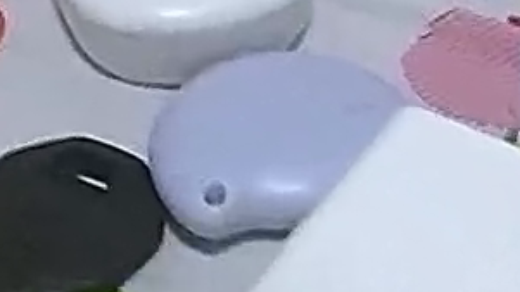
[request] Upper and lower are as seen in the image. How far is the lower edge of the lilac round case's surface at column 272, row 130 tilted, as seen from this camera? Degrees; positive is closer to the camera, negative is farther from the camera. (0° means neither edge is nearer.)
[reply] 50
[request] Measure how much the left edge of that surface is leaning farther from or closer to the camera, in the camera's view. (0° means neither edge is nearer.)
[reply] closer to the camera by 3 degrees
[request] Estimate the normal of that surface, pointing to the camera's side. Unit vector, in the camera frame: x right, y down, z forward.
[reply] (0.03, -0.75, -0.66)
